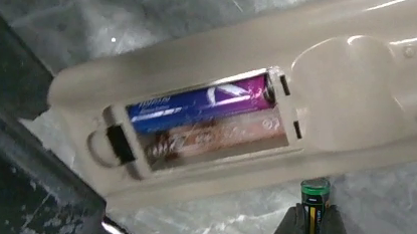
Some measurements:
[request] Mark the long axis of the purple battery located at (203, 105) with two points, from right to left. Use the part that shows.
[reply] (272, 91) and (129, 120)
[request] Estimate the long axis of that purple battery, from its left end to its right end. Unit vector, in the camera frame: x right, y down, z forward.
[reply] x=0.87, y=-0.19, z=-0.45
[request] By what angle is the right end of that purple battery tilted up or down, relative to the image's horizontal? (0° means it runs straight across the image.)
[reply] up by 12°
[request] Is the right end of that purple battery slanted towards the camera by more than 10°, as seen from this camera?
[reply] yes
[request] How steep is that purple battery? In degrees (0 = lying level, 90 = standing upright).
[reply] 1°
